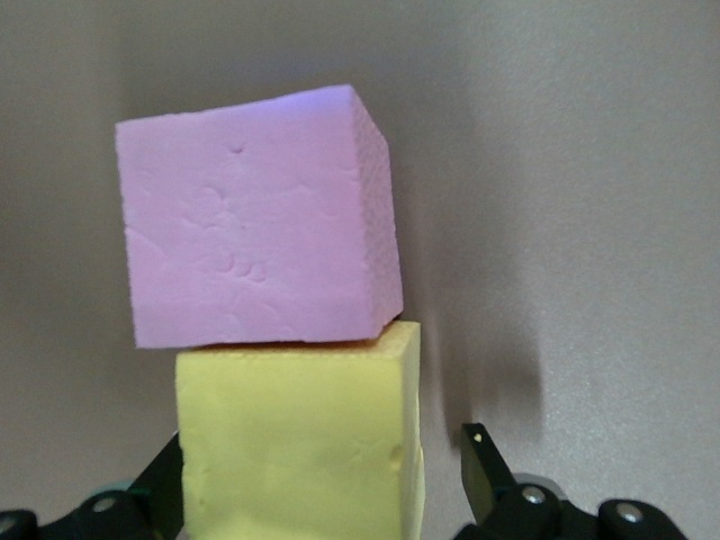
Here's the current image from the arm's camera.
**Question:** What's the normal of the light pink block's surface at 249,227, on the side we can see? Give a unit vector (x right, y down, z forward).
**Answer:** x=-0.17, y=0.01, z=-0.99

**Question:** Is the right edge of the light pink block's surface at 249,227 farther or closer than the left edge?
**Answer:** closer

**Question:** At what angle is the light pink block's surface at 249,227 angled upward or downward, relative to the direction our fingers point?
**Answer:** 6 degrees up

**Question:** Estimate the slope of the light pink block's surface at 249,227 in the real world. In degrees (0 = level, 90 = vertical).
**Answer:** 2 degrees

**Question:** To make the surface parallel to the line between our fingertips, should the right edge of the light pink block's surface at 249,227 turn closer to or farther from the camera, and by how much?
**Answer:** turn it 10 degrees farther from the camera

